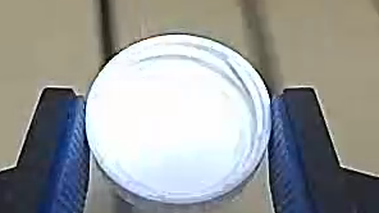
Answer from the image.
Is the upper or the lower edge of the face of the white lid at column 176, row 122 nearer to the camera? the lower edge
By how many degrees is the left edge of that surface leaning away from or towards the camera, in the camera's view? towards the camera by 1°
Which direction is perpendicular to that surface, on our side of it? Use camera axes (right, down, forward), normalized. (0.03, -0.22, -0.97)
